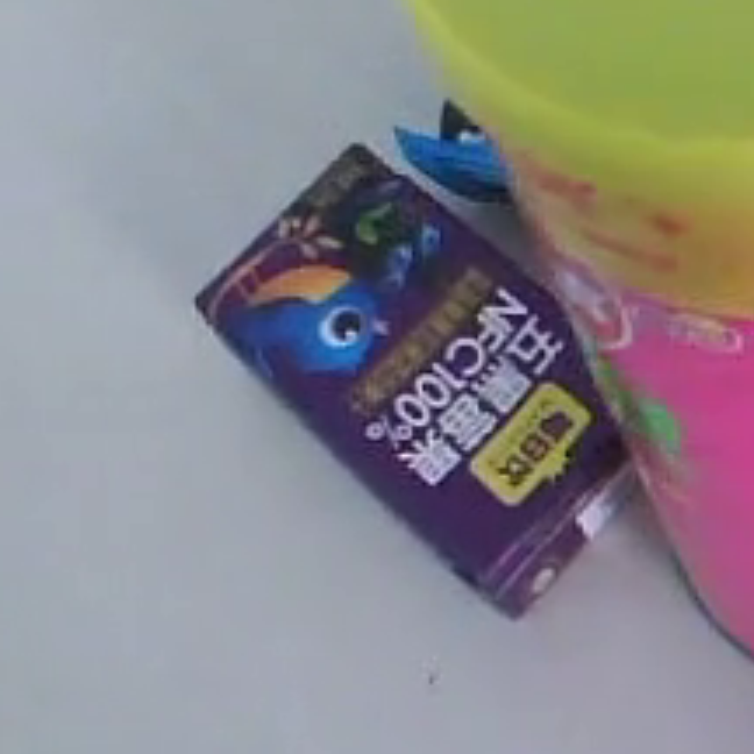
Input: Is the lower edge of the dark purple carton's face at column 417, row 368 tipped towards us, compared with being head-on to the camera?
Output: yes
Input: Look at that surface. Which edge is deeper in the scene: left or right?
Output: the left edge
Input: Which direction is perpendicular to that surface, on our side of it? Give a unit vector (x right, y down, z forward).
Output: [-0.26, -0.40, -0.88]
